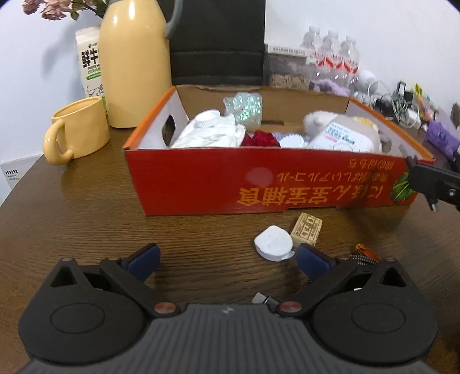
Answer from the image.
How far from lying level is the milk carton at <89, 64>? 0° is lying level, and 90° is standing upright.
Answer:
87°.
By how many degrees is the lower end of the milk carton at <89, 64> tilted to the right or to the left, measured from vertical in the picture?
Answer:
7° right.
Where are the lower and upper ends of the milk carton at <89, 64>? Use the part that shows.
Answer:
<95, 101> and <86, 27>
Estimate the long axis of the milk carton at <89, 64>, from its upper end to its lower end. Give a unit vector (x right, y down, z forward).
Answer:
x=0.01, y=0.81, z=0.59
